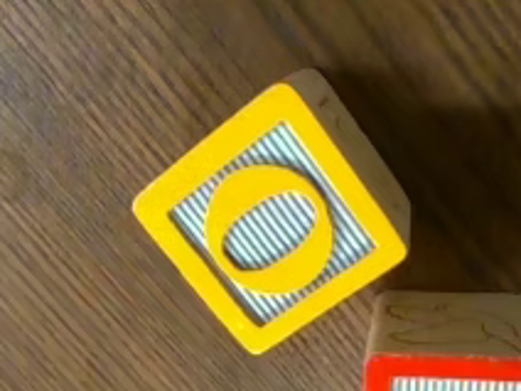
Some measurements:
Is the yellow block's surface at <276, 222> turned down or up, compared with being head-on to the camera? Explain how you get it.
Normal (right, down, forward): x=-0.17, y=0.20, z=-0.96
Result: Down.
